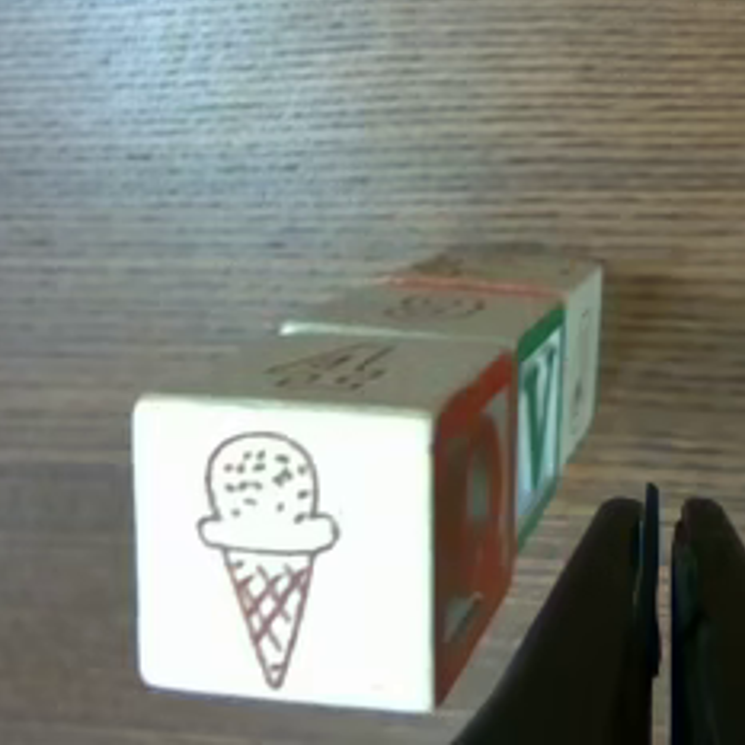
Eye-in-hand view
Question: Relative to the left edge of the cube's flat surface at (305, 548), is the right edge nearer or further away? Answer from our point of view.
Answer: Nearer

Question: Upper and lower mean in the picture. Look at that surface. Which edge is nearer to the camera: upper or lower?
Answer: Upper

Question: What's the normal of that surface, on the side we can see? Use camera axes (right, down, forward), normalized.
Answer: [-0.36, 0.27, -0.89]

